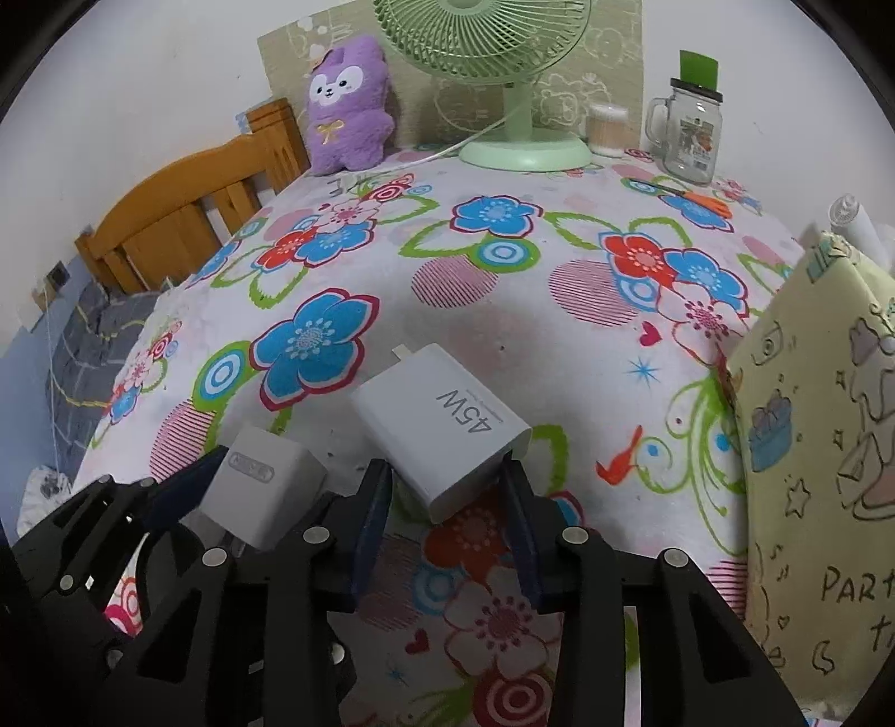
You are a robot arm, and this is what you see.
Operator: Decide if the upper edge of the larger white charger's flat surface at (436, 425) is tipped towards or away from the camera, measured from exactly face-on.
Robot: Away
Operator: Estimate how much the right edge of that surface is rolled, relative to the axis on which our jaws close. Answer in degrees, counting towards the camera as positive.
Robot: 6
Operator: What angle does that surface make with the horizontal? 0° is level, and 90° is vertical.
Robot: 2 degrees
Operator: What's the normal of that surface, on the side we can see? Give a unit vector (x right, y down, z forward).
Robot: (-0.10, -0.64, -0.76)
